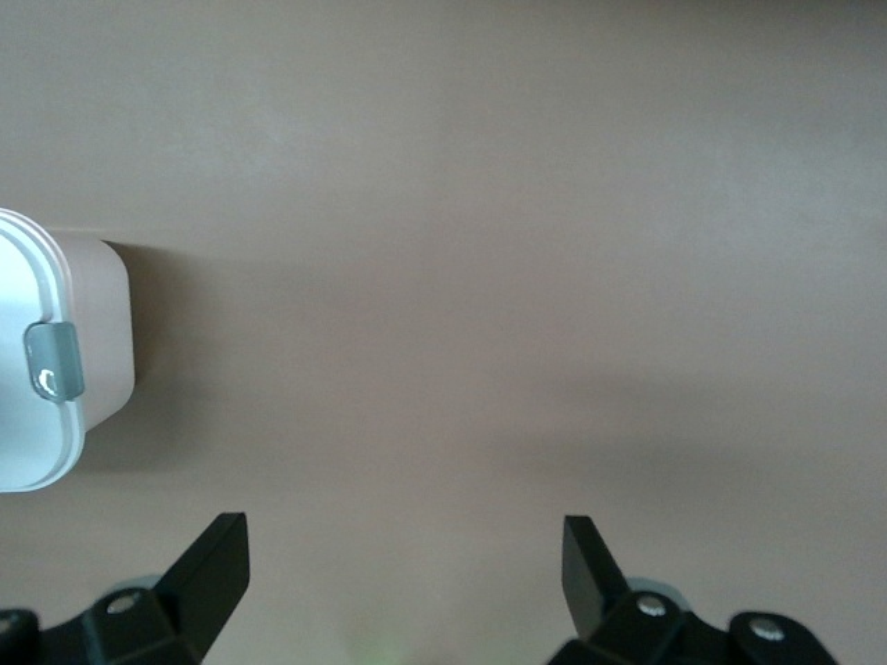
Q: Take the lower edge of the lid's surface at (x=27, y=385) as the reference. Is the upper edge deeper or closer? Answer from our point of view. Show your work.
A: Normal (right, down, forward): x=-0.03, y=0.16, z=-0.99
Result: Closer.
